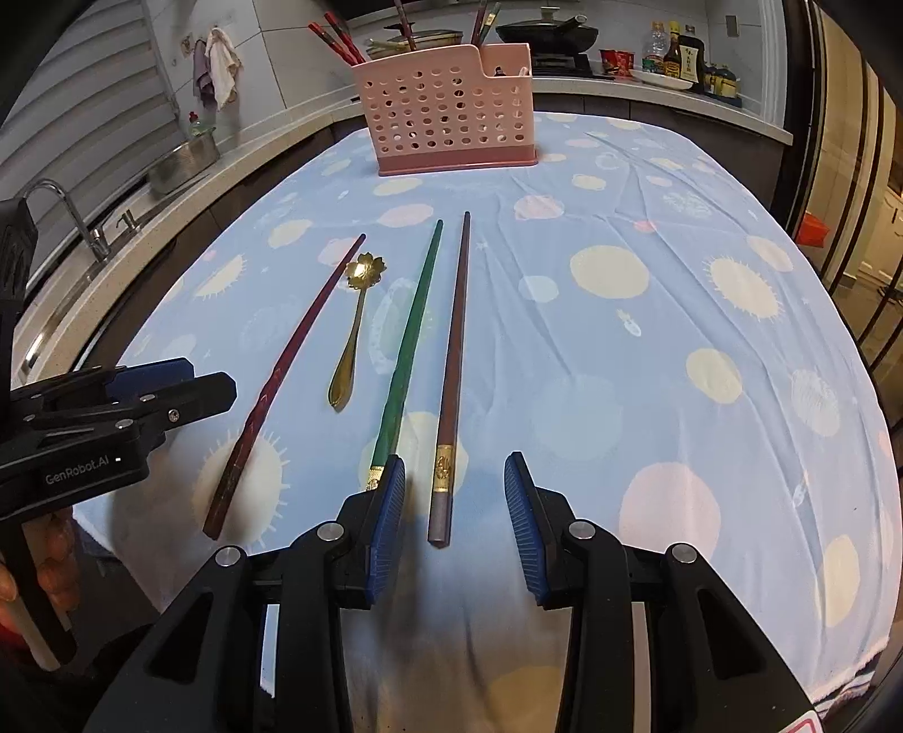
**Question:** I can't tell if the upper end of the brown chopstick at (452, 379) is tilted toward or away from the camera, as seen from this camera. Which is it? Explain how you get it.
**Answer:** Ends: upper (467, 211); lower (437, 547)
Axis, lower to upper (right, down, forward): (0.07, -0.78, 0.62)
Result: away from the camera

